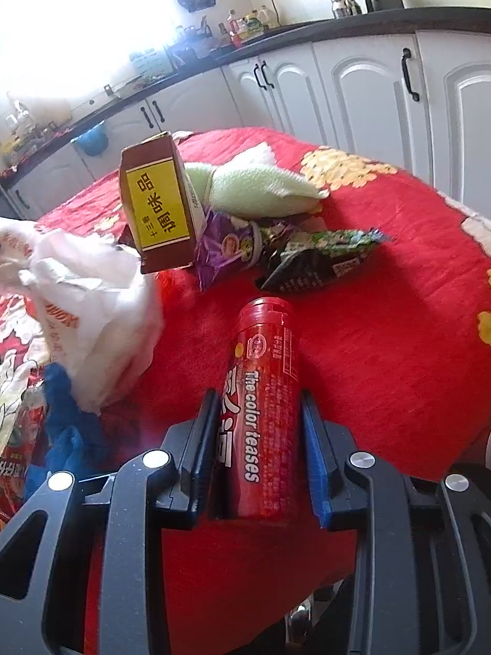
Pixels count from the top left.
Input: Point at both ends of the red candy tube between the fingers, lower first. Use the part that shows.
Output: (251, 520) and (268, 296)
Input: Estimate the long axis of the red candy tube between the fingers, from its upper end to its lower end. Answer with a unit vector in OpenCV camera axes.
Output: [-0.10, 0.77, -0.63]
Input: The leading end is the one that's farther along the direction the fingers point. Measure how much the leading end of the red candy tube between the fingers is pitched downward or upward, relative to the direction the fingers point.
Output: 34 deg up
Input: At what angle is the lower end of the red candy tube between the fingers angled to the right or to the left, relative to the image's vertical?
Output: 4 deg left
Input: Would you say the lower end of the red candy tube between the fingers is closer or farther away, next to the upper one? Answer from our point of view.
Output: Closer
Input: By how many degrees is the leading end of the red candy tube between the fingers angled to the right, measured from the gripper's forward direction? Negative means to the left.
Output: 5
